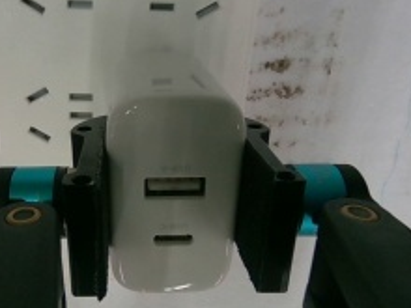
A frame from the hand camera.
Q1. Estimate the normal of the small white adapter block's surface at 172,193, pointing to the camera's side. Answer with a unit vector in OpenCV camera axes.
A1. (0.21, 0.32, -0.92)

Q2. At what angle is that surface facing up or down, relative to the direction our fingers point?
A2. down by 1°

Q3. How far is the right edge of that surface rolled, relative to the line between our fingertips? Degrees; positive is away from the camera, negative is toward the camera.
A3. 1

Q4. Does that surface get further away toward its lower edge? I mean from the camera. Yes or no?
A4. yes

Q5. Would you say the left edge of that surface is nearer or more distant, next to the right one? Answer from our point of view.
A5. nearer

